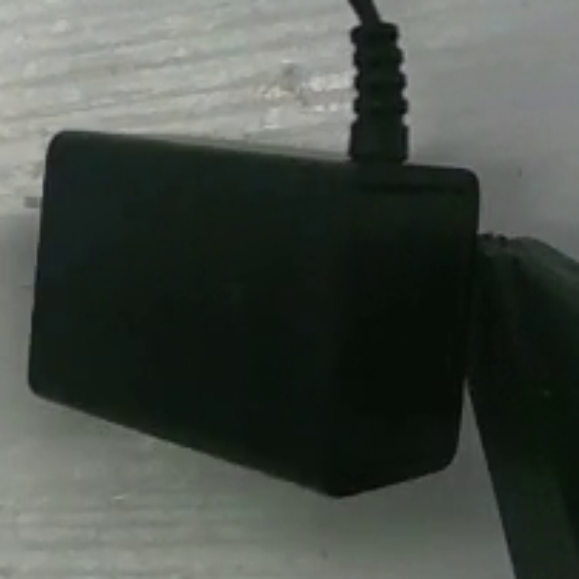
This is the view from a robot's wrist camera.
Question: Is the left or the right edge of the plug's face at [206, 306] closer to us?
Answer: Right

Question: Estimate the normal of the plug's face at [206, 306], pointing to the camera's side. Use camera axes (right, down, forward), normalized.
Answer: (-0.43, 0.09, -0.90)

